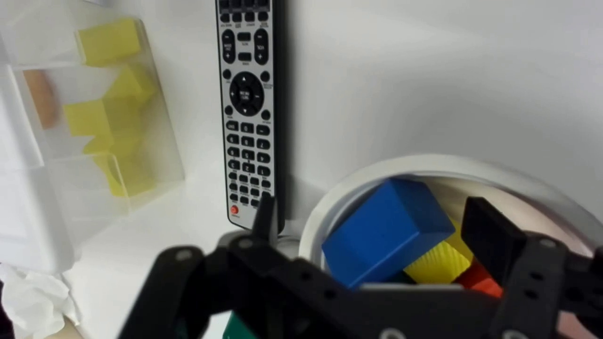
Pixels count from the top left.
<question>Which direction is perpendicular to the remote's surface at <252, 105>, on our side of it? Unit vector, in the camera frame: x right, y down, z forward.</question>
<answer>x=-0.53, y=0.26, z=-0.81</answer>
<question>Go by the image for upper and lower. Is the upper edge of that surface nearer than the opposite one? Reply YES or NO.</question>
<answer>YES</answer>
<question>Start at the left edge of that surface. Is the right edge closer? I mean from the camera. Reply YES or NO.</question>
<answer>YES</answer>
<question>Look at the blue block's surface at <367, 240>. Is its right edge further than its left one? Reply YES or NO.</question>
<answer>NO</answer>
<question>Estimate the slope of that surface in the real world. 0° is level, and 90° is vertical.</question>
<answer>32°</answer>
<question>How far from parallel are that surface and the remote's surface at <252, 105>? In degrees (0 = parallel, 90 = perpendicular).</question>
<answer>32°</answer>
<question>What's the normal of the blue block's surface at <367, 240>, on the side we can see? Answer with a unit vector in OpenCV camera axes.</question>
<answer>x=-0.64, y=-0.28, z=-0.72</answer>
